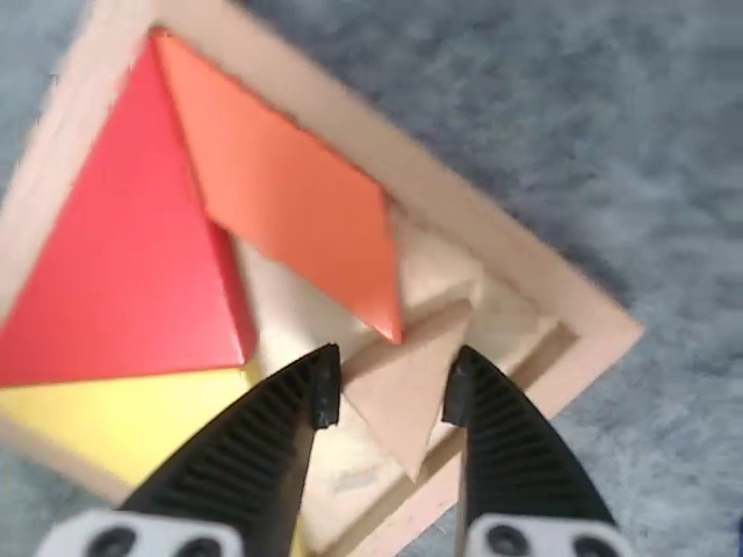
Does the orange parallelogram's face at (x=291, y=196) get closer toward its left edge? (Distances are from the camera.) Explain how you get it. Normal (right, down, forward): [-0.15, 0.42, -0.90]
Result: Nope.
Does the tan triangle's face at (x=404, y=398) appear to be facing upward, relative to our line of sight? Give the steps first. Normal (right, down, forward): [-0.12, 0.36, -0.92]
Result: Nope.
